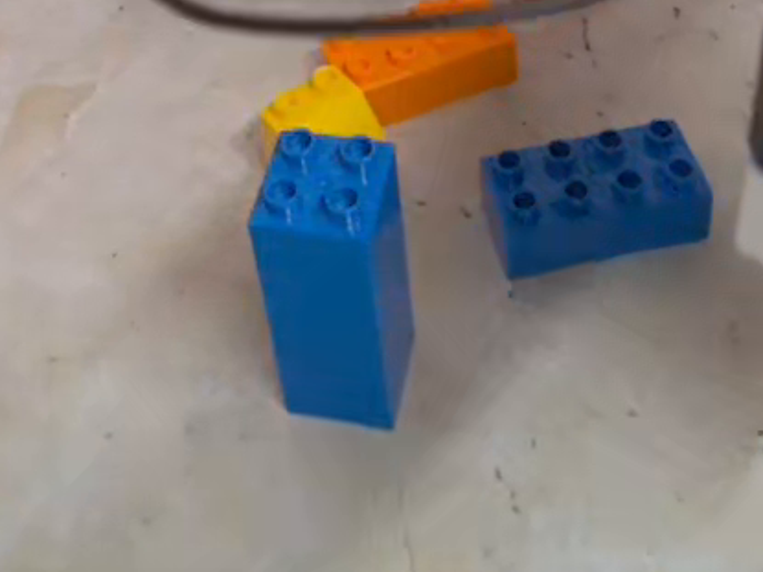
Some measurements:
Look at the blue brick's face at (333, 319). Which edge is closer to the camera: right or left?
right
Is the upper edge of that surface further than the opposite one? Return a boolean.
false
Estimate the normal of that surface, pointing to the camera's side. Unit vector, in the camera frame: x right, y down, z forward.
[-0.18, 0.77, -0.61]
